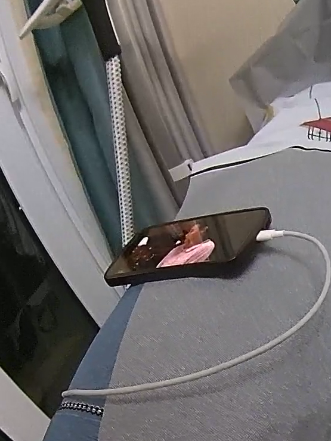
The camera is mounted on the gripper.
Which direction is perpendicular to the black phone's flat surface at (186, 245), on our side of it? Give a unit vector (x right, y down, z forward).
x=-0.44, y=-0.82, z=-0.37
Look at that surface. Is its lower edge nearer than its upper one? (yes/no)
Yes
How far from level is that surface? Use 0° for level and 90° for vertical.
5°
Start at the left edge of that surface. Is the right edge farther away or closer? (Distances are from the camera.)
Closer
